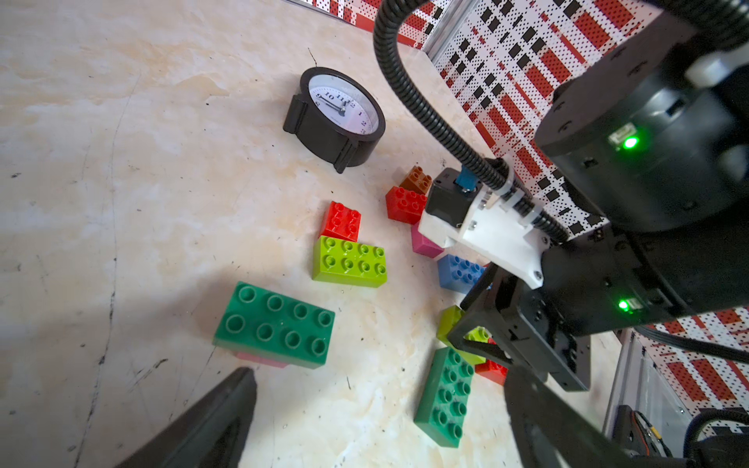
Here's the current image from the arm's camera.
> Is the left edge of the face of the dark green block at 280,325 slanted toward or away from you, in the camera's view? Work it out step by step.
Normal (right, down, forward): x=0.50, y=-0.53, z=-0.69
Result: Toward
